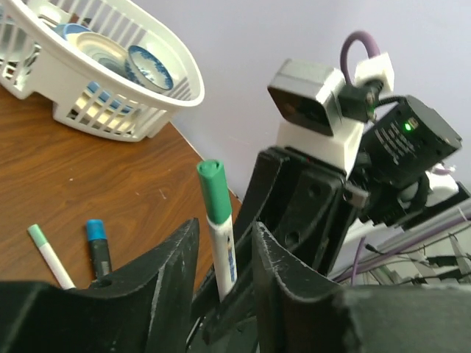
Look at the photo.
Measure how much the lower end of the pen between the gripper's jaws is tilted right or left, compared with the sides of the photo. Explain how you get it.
Ends: lower column 230, row 298; upper column 211, row 159
Result: right by 8°
